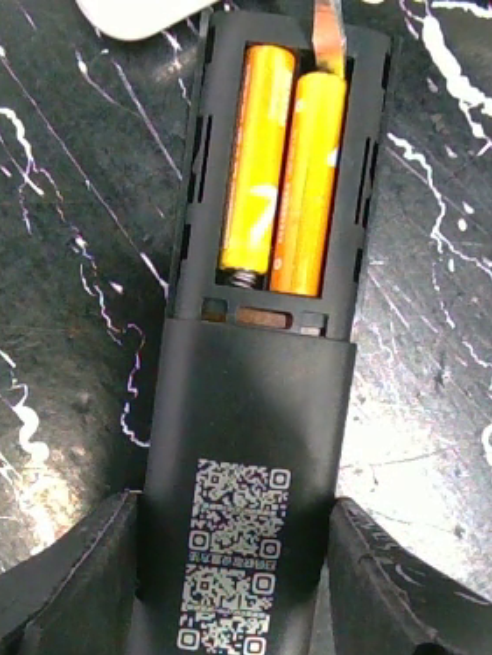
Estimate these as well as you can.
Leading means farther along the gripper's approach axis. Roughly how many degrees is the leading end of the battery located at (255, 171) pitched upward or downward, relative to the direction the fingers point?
Up by 44°
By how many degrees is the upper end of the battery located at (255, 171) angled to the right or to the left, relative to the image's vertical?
Right by 7°
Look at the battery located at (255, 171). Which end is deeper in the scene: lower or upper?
Upper
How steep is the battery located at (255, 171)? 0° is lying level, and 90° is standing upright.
4°
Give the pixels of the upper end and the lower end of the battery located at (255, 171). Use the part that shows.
(270, 45) and (242, 285)
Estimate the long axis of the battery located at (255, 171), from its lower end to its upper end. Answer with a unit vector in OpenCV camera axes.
x=0.12, y=-0.99, z=0.07
